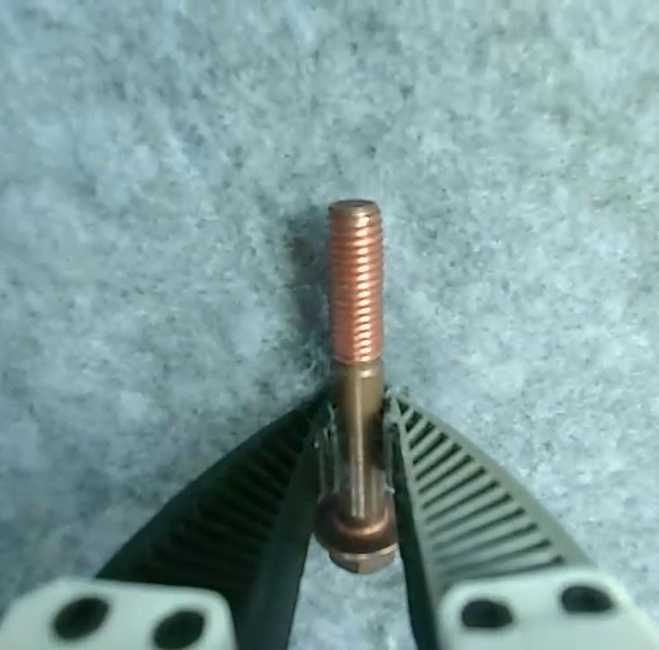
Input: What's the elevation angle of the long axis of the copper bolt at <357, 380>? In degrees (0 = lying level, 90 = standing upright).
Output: 2°
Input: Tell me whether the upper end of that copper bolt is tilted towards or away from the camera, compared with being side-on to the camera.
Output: towards
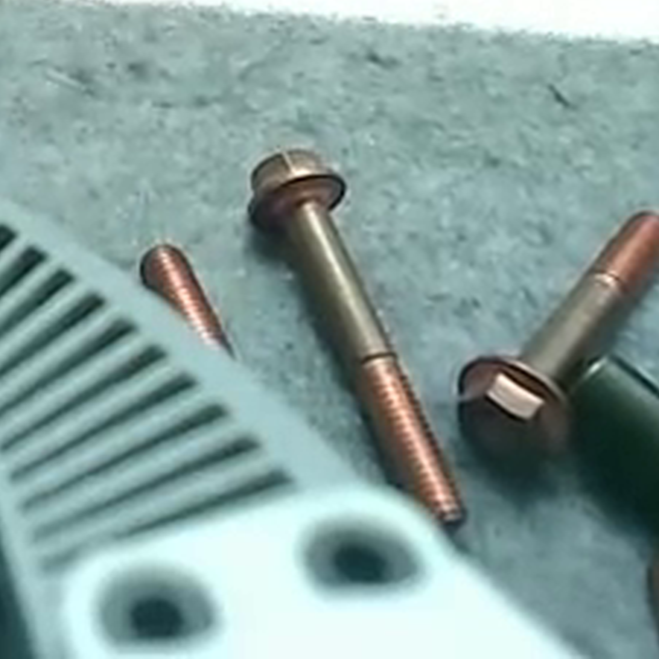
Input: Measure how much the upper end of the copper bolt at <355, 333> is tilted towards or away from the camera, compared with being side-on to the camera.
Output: 22° away
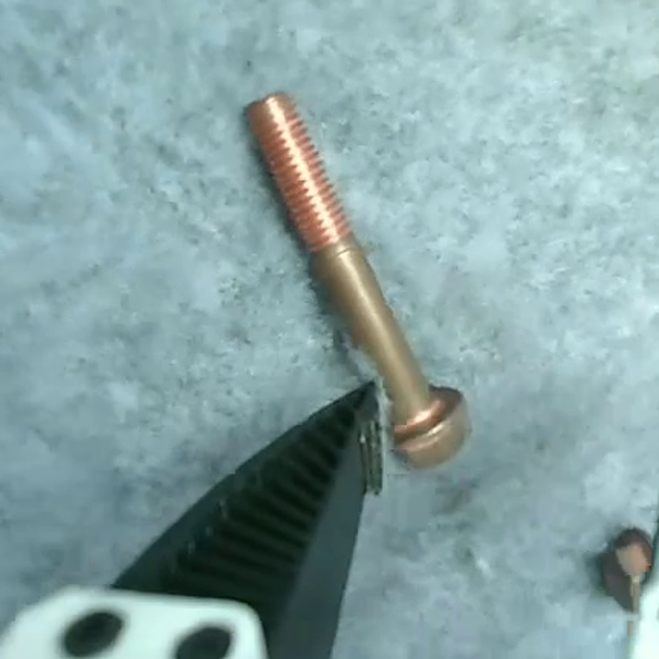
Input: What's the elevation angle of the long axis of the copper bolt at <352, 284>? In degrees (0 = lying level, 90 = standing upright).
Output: 4°
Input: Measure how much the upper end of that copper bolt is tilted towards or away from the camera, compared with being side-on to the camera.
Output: 12° towards
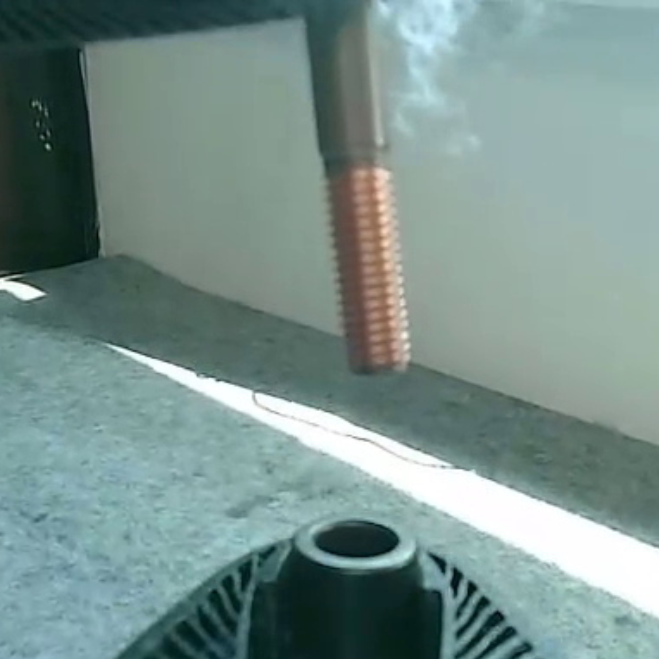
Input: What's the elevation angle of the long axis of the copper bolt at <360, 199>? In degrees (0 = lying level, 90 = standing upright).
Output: 70°
